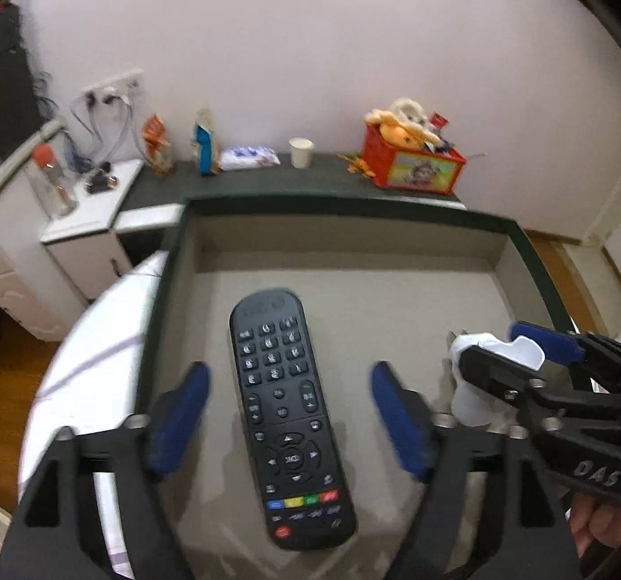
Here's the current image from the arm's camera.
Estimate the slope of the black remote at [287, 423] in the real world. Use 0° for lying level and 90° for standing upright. 3°
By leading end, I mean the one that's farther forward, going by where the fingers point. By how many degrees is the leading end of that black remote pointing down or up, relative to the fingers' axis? up by 44°
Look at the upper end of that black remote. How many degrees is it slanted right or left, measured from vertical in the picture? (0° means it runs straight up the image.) left by 11°
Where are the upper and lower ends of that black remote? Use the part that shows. [262, 290] and [315, 551]
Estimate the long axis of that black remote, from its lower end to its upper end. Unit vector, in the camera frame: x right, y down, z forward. (-0.23, -0.84, 0.49)
